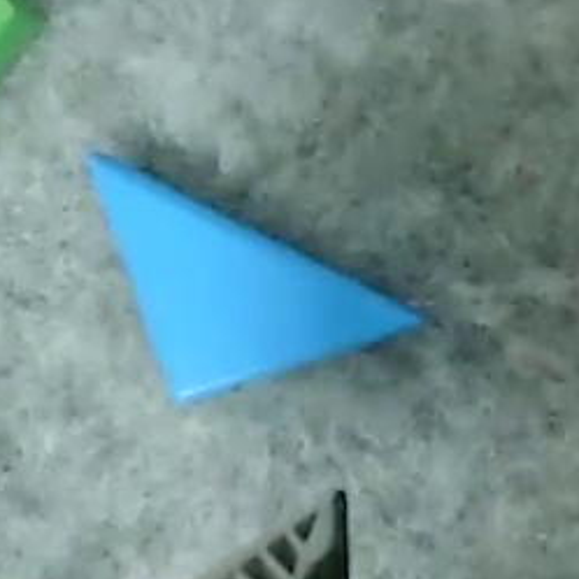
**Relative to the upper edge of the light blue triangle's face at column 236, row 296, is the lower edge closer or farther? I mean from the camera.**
Farther.

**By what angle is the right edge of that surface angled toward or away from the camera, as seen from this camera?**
Toward the camera by 11°.

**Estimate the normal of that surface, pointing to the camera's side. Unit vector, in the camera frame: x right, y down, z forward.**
(-0.14, 0.18, -0.97)

